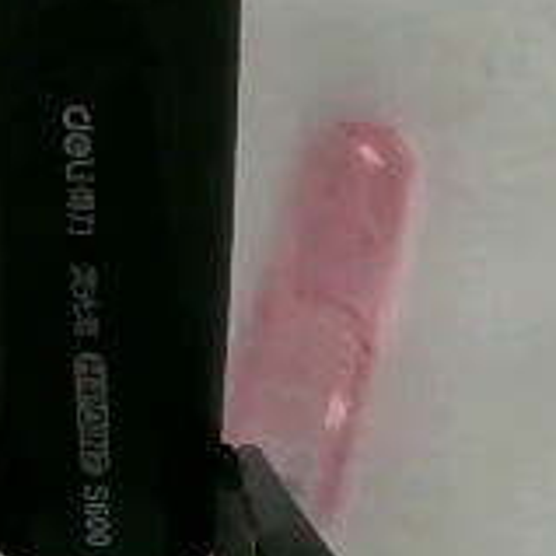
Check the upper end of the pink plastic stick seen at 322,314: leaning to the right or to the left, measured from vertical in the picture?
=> to the right
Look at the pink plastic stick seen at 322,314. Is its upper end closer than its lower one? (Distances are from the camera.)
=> yes
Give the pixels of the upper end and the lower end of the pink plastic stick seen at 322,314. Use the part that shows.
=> 370,120 and 273,507
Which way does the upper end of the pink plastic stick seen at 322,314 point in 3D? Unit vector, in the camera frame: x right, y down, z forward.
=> [0.23, -0.95, -0.20]
